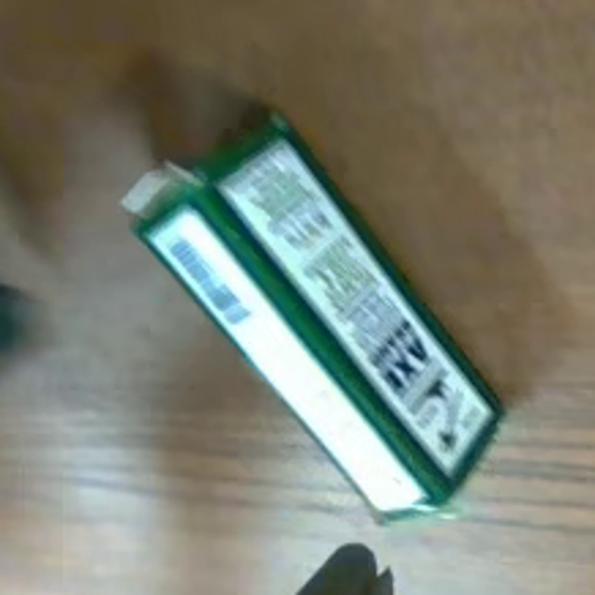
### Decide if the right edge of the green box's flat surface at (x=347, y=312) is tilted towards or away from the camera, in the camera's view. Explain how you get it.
Normal (right, down, forward): x=0.54, y=-0.27, z=-0.80
Result: Away

